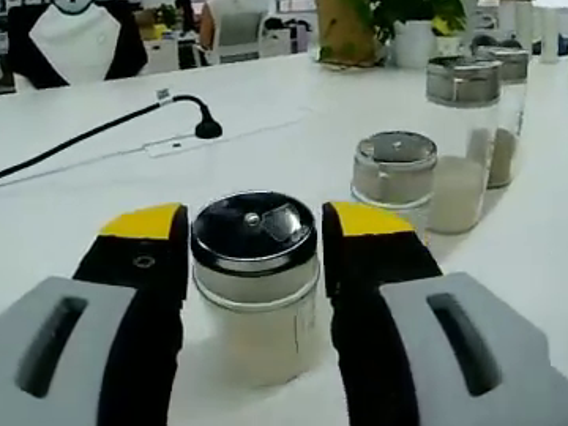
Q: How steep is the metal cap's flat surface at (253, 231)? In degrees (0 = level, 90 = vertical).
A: 10 deg
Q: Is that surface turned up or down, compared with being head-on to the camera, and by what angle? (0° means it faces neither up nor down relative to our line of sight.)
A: 43 deg up
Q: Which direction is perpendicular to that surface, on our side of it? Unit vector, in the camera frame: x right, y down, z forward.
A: x=-0.05, y=-0.72, z=-0.69
